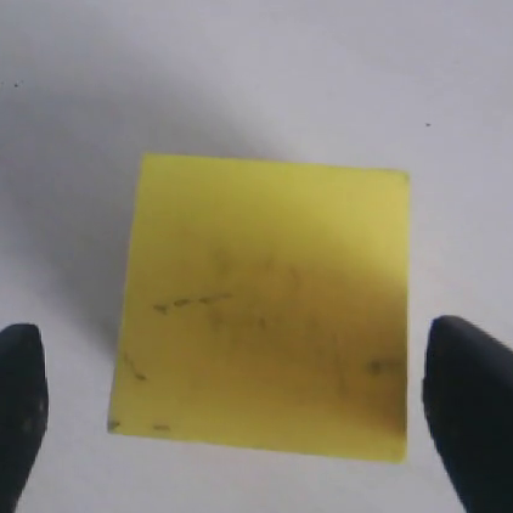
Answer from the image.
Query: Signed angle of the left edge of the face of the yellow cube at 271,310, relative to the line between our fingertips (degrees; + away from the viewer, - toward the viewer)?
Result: 5
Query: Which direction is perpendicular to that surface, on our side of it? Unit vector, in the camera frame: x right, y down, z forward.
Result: x=-0.01, y=-0.16, z=-0.99
